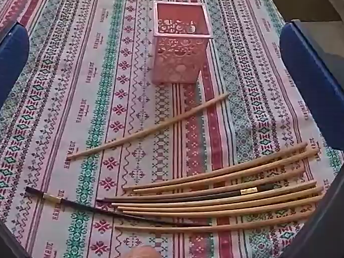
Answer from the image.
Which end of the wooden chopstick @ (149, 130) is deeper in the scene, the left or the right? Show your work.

Ends: left (66, 158); right (229, 93)
Axis, right to left (right, down, forward): x=-0.85, y=0.40, z=-0.35
Result: Right.

